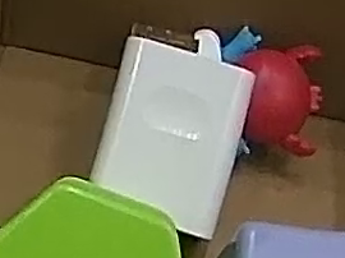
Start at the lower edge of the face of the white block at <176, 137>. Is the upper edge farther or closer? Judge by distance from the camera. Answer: farther
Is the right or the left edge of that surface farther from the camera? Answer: the right edge
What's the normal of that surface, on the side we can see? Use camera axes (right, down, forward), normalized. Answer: (0.14, -0.21, -0.97)
